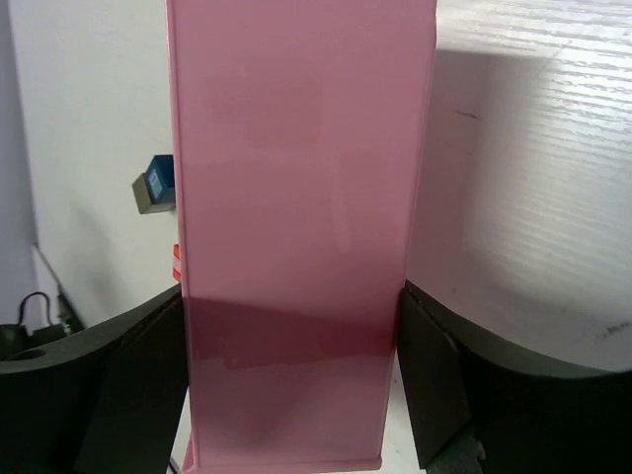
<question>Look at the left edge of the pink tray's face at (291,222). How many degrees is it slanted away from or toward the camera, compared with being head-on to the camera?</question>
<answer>Toward the camera by 3°</answer>
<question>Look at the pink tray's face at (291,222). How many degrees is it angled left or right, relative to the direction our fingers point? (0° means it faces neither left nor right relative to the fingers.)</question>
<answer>Right by 8°</answer>
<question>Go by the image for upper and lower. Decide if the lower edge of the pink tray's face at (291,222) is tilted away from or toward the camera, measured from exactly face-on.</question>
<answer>Away from the camera</answer>
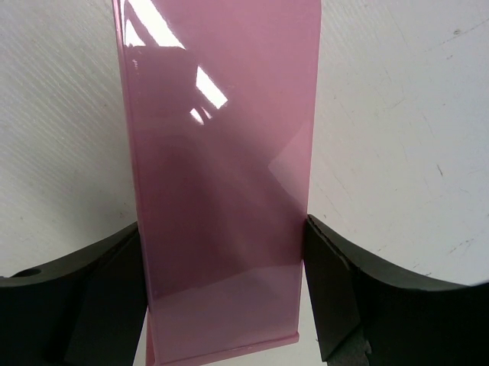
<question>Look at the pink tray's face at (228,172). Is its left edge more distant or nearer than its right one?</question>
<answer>Nearer</answer>
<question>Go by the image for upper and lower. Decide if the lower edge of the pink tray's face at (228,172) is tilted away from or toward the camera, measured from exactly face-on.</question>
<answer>Away from the camera</answer>
